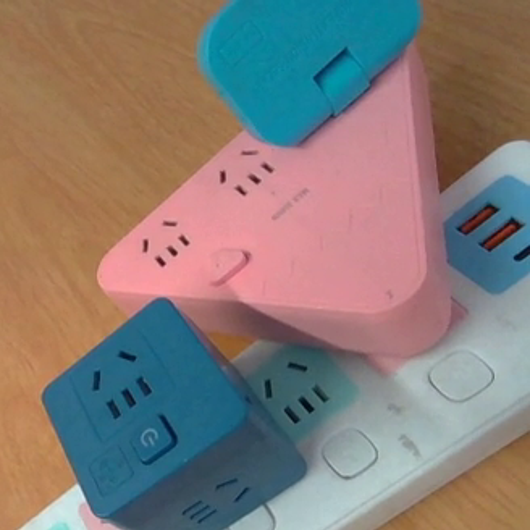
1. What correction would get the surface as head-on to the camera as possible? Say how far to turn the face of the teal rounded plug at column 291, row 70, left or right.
Turn it left by 22 degrees.
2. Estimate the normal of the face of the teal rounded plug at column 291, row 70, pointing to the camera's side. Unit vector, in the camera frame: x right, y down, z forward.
x=0.34, y=0.34, z=-0.88
